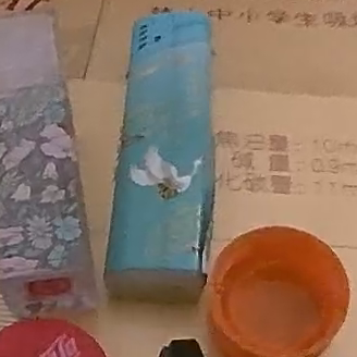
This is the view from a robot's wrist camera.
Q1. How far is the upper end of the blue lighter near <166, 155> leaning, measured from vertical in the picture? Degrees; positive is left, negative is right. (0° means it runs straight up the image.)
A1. -3

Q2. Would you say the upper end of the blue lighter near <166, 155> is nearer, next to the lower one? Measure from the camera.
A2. nope

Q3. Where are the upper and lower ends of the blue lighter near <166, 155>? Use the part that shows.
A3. <173, 10> and <156, 300>

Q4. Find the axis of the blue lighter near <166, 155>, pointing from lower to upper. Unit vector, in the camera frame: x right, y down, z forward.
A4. [0.04, -0.82, 0.56]

